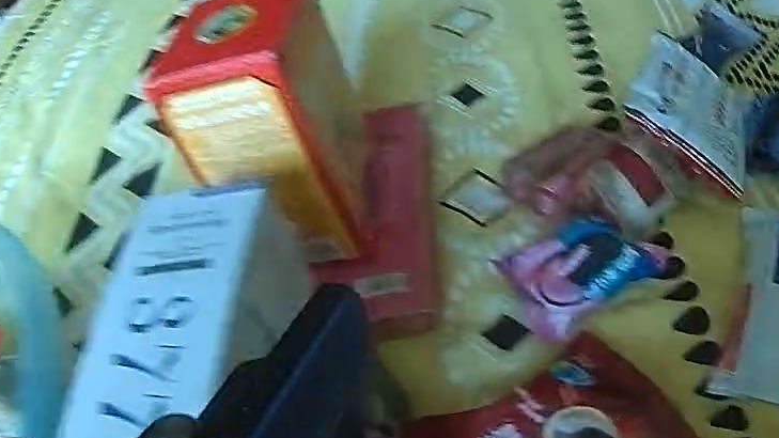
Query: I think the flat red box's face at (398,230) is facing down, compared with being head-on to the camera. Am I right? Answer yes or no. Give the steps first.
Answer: Normal (right, down, forward): x=-0.29, y=-0.65, z=-0.71
Result: No
